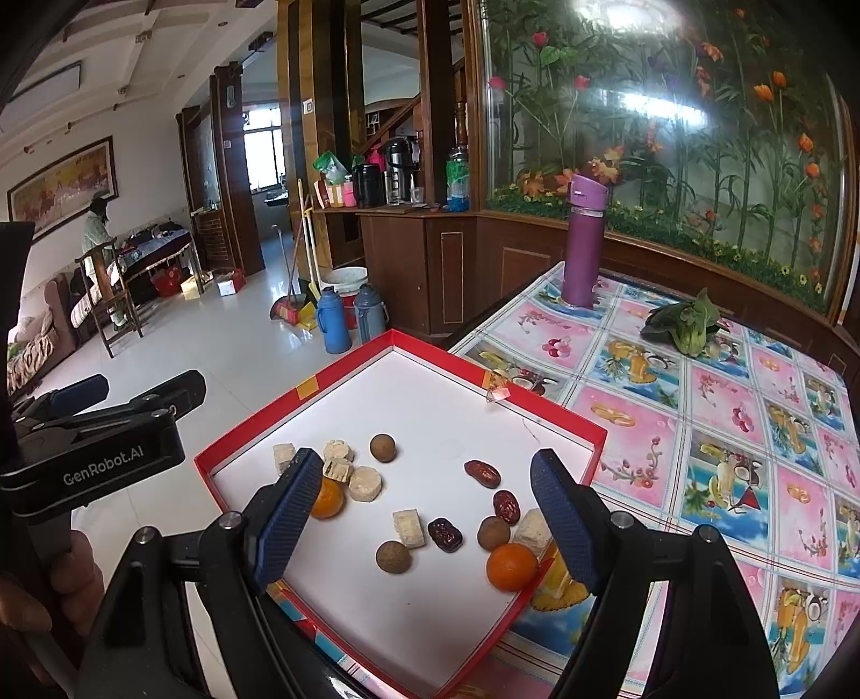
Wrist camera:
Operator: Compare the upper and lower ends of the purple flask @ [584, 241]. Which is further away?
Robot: lower
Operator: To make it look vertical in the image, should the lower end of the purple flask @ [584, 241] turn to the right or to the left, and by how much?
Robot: turn it 6 deg right
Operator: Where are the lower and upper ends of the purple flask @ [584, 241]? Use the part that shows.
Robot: [575, 307] and [590, 174]
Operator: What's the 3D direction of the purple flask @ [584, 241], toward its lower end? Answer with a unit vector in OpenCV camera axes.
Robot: x=0.05, y=0.84, z=0.55
